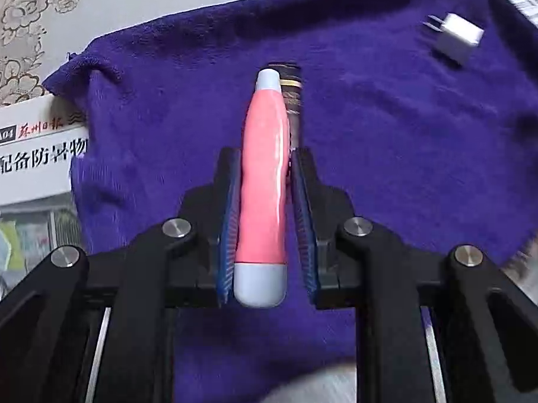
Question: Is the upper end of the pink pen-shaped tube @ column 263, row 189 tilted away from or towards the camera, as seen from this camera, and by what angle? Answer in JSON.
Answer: {"direction": "away", "degrees": 16}

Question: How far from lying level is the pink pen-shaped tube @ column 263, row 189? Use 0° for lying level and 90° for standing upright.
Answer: 8 deg.

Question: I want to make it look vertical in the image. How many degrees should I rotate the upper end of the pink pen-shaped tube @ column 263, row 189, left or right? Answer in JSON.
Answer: {"turn": "left", "degrees": 3}

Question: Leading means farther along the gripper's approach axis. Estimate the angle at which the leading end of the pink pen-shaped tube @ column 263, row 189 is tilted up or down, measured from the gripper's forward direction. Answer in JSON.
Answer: {"direction": "up", "degrees": 41}

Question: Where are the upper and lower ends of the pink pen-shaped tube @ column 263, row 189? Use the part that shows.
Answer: column 269, row 69 and column 256, row 307

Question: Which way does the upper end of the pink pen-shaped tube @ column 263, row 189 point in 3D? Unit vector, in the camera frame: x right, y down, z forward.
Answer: (0.05, -0.97, 0.22)

